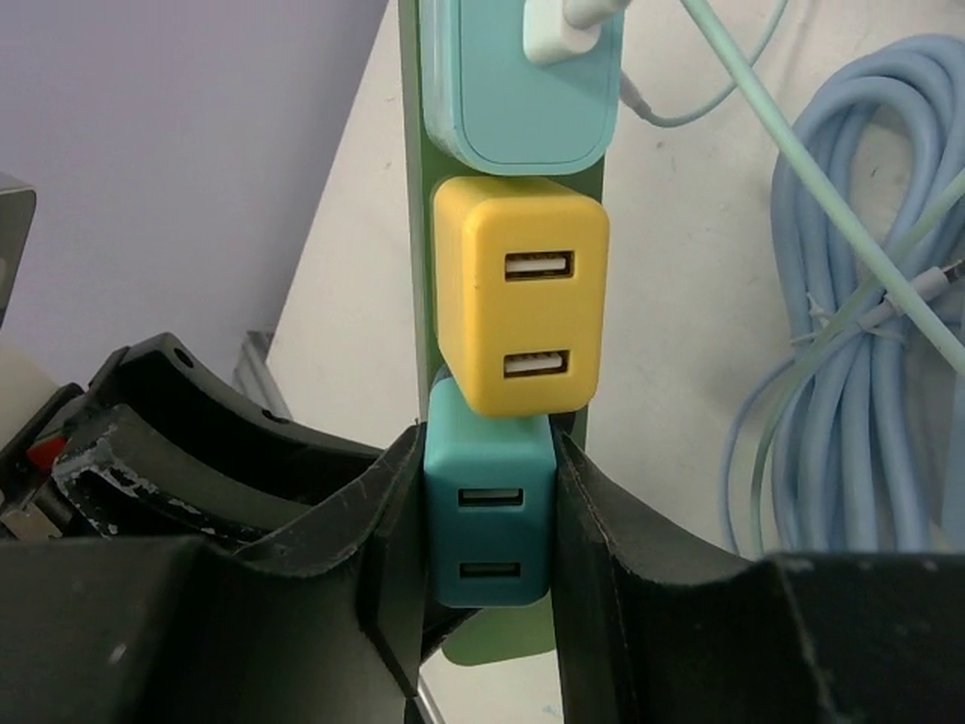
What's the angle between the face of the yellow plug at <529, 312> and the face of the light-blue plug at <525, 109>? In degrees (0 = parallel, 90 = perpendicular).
2°

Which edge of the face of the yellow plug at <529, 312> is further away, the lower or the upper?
lower

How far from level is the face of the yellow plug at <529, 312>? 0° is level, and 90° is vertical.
55°

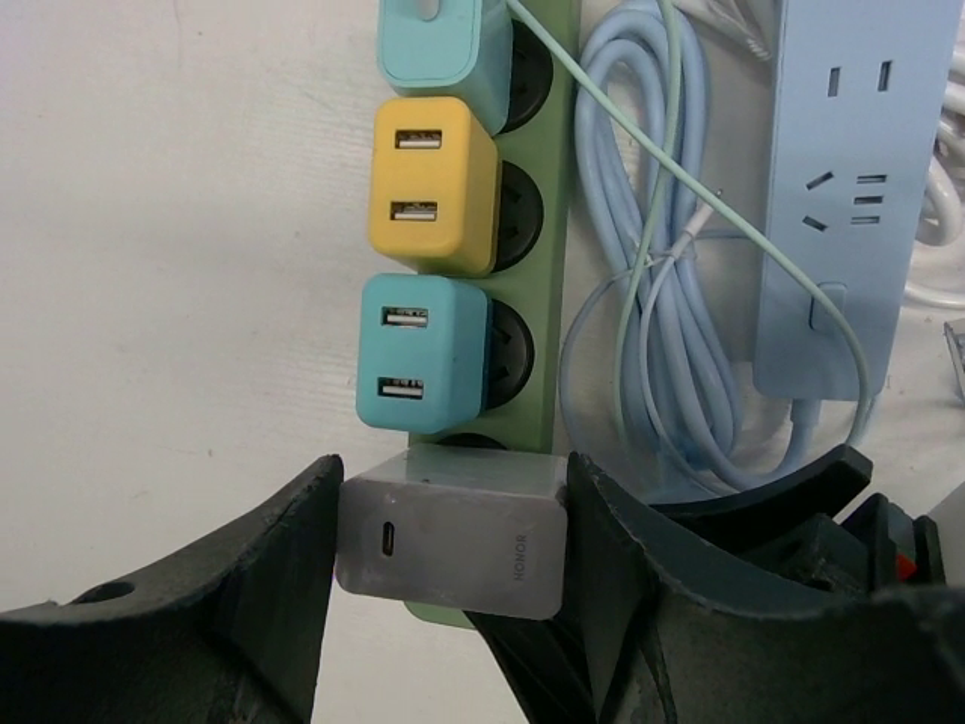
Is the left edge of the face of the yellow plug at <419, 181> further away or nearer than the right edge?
further away

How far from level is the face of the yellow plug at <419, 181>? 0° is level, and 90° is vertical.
12°

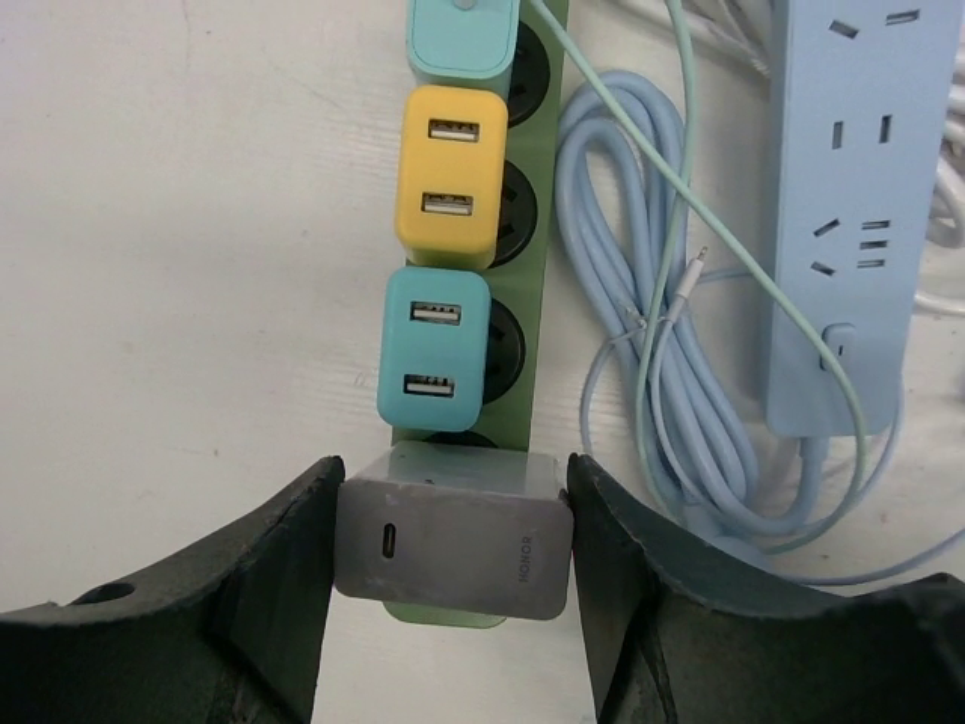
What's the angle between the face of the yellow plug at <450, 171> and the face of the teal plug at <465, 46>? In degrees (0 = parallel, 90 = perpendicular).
1°

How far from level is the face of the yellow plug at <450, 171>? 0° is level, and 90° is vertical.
9°

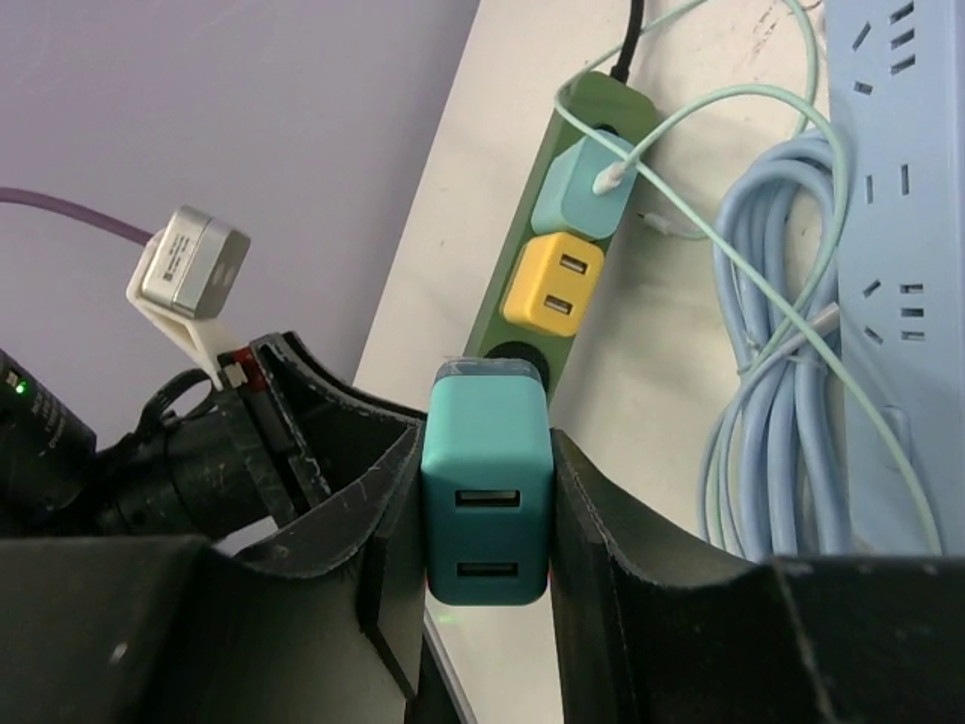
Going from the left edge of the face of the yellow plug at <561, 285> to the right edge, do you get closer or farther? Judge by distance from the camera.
farther

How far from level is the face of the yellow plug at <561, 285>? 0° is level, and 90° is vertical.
73°

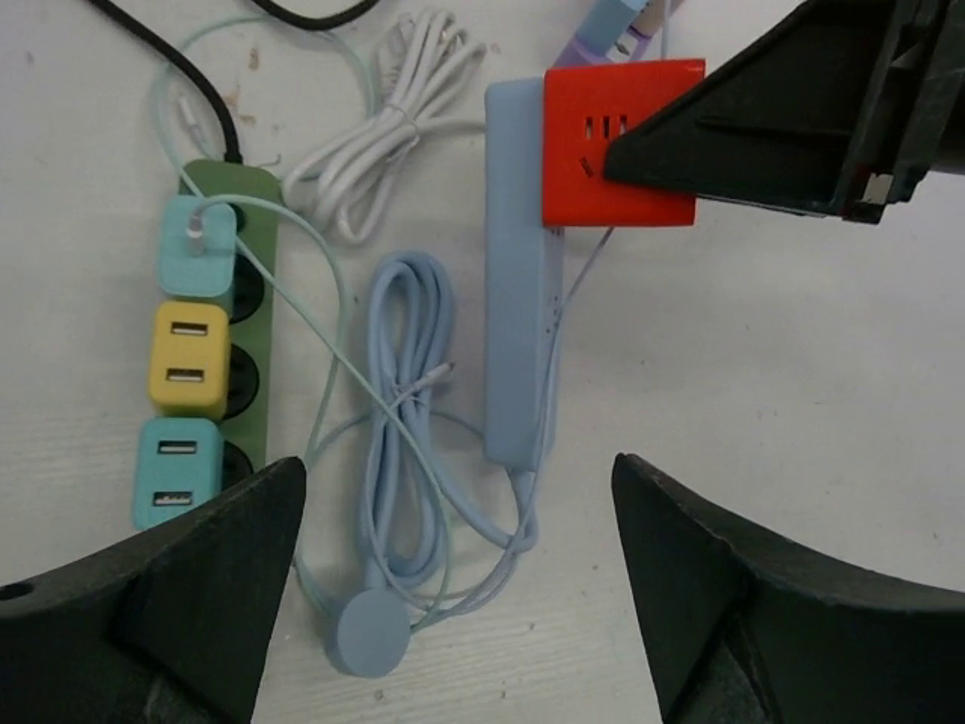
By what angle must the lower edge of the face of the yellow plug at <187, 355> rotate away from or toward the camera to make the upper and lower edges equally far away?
turn it away from the camera by 15°

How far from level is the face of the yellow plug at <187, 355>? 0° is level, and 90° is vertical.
2°

